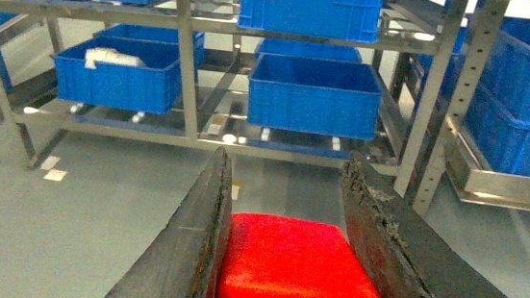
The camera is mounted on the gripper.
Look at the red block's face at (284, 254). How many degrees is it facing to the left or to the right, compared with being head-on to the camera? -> 7° right
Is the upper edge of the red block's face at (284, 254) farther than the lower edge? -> Yes
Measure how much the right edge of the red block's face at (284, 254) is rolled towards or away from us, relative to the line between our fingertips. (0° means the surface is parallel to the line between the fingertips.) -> 1° away
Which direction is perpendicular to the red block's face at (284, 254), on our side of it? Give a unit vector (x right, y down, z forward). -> (0.05, -0.91, -0.41)
